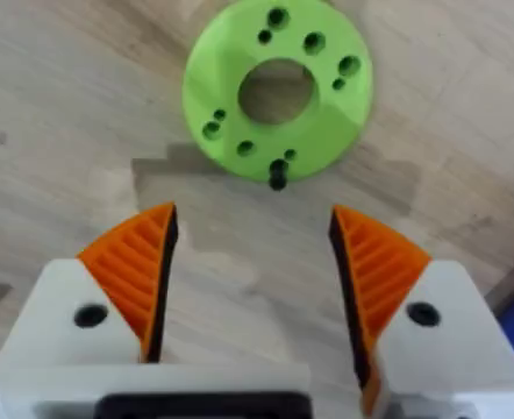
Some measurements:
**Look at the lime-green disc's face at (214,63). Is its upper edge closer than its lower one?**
Yes

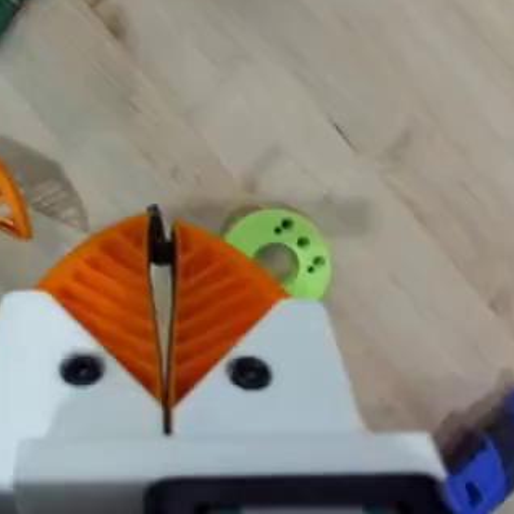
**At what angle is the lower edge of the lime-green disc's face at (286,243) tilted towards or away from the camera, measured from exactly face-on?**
5° away from the camera

